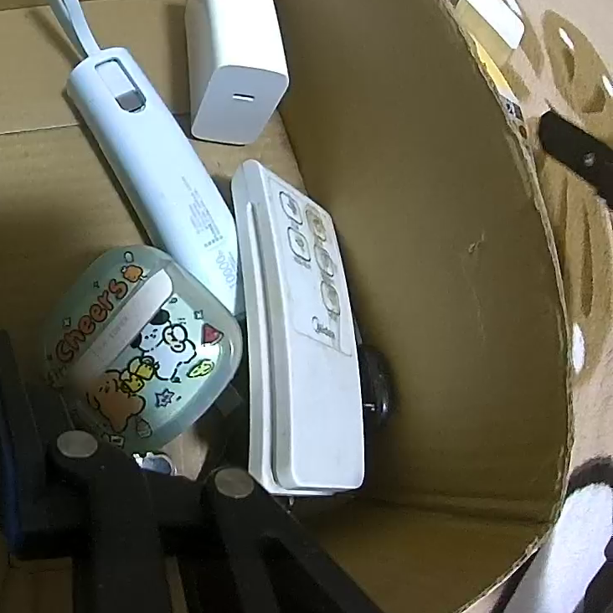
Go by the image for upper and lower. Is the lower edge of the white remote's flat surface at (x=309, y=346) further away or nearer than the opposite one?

nearer

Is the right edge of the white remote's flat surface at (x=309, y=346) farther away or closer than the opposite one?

farther away

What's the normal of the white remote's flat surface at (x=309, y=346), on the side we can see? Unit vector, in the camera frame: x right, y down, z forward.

(0.75, -0.35, -0.56)

